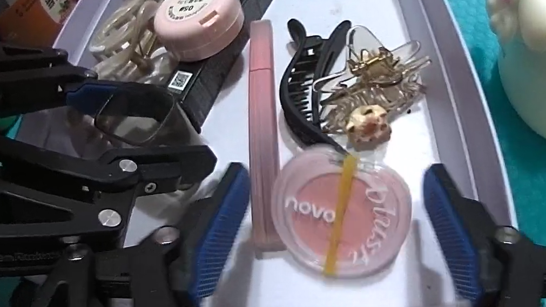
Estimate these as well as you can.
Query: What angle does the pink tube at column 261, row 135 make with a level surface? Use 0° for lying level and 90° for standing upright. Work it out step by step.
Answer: Ends: upper column 263, row 20; lower column 266, row 250
Axis, lower to upper (right, down, forward): x=-0.03, y=-0.94, z=0.35
Up: x=-0.22, y=-0.38, z=-0.90
Result: 3 degrees
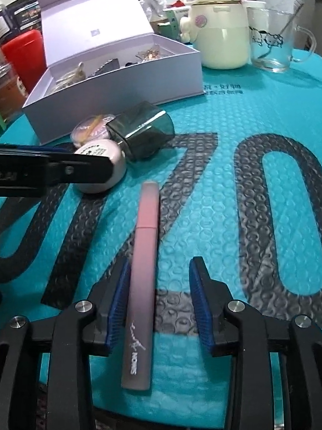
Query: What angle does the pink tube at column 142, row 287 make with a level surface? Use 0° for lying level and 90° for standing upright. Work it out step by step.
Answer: Ends: upper column 150, row 181; lower column 135, row 391
Axis, lower to upper (right, down, forward): x=0.04, y=-0.81, z=0.59
Up: x=-0.16, y=-0.58, z=-0.80
Result: 1 degree
